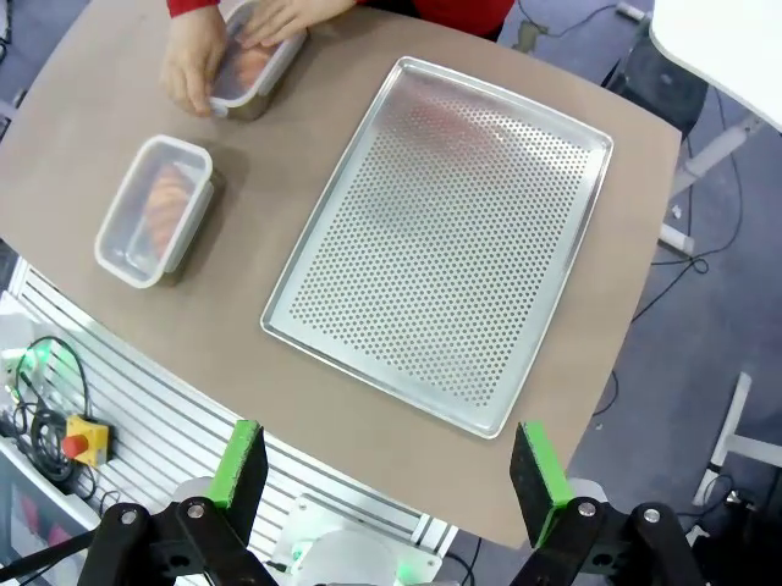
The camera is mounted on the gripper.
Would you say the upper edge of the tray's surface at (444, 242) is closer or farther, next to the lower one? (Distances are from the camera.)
farther
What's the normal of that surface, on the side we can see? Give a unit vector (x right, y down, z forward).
[-0.11, -0.14, -0.98]
